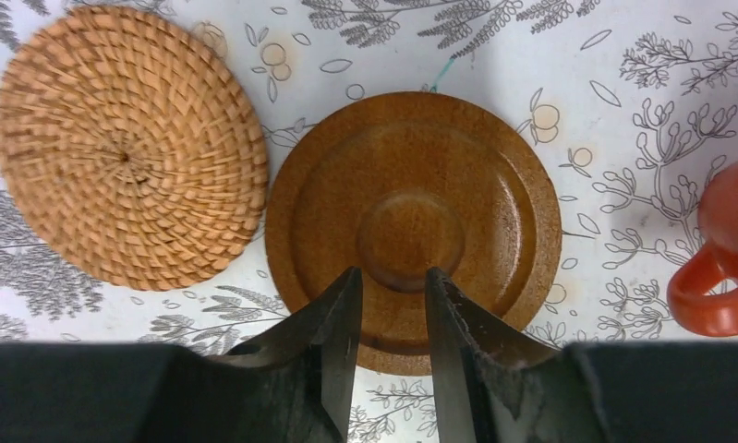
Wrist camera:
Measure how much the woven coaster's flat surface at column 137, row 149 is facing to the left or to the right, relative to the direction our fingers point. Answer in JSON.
{"direction": "left", "degrees": 5}

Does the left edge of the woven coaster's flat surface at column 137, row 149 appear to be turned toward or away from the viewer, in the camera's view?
away

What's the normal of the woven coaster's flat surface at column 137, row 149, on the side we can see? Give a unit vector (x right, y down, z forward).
[-0.14, 0.25, -0.96]

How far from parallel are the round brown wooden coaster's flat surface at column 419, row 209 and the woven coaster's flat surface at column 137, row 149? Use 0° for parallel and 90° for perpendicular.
1 degree

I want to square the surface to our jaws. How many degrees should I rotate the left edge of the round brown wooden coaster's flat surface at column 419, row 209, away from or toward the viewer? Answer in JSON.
{"turn": "toward", "degrees": 5}

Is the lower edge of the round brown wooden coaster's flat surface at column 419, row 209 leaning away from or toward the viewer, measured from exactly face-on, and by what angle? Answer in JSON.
{"direction": "away", "degrees": 14}

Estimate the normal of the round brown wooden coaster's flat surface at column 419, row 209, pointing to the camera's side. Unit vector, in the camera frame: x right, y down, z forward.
[-0.15, 0.26, -0.95]

